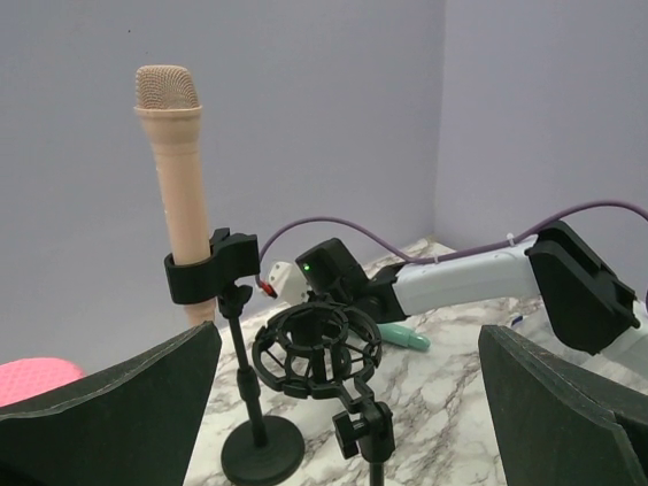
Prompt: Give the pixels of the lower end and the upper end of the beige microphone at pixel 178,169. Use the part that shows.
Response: 193,263 and 161,65

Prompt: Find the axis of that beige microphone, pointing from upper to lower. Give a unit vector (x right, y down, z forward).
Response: [-0.01, 0.89, 0.45]

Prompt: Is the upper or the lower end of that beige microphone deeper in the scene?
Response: Lower

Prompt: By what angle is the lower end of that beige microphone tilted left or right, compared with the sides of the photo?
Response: 9° right

